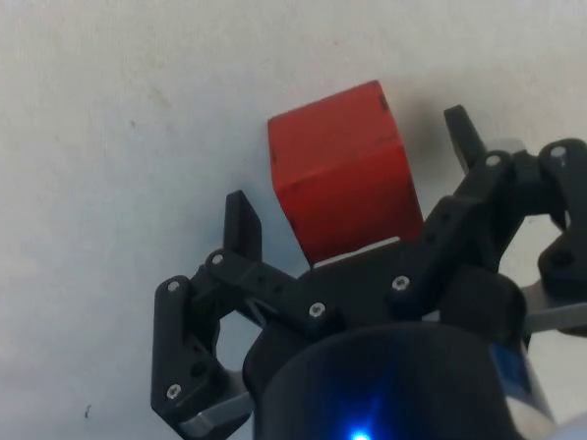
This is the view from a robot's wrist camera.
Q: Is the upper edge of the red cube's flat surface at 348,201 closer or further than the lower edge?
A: closer
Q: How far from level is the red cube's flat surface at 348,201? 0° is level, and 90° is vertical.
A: 2°
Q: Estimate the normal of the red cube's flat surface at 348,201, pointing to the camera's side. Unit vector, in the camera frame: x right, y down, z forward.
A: x=0.08, y=0.62, z=-0.78
